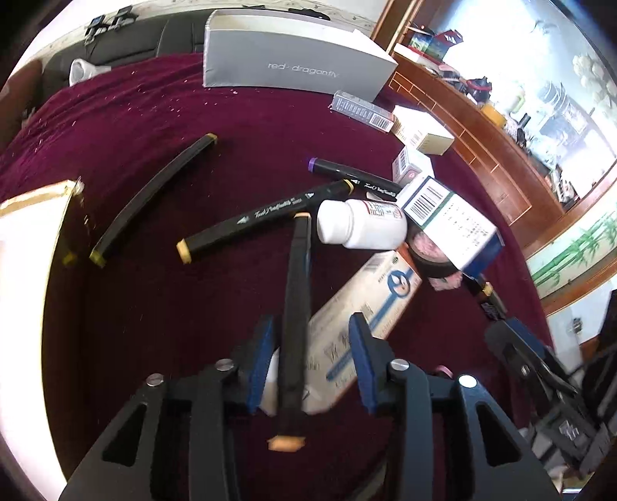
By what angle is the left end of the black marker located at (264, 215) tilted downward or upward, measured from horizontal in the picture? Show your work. Ends: left (178, 251); right (353, 184)
Result: 21 degrees downward.
